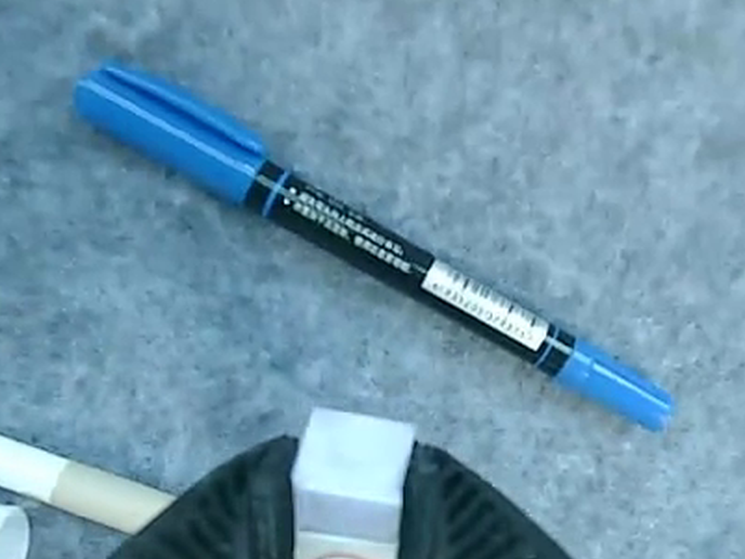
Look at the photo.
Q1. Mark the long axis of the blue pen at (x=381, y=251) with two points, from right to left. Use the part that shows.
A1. (x=670, y=417) and (x=80, y=79)

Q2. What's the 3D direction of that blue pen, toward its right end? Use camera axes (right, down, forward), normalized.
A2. x=0.87, y=0.49, z=0.02

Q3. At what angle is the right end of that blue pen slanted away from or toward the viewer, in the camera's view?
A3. 1° away from the viewer

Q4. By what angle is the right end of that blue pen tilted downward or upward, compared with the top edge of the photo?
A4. 30° downward

